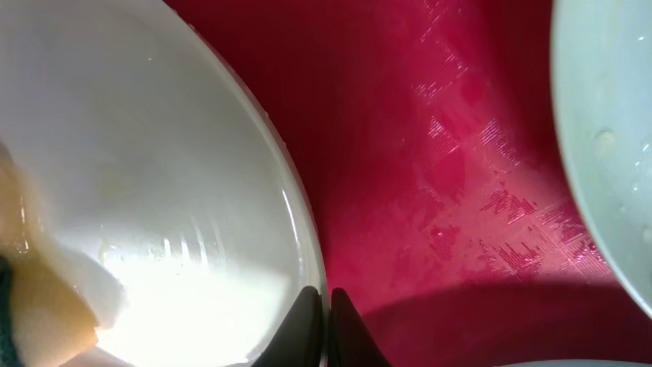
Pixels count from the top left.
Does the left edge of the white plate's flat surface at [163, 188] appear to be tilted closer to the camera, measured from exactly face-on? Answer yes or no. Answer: No.
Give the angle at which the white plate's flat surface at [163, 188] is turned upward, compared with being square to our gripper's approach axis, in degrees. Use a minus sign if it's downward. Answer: 3
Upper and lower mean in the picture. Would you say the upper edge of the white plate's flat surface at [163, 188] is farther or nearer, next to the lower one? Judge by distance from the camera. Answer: Nearer.
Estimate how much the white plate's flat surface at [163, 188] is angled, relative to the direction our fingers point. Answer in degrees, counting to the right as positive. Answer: -13
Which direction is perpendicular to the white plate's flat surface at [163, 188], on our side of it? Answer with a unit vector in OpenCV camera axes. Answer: (-0.22, 0.36, -0.91)
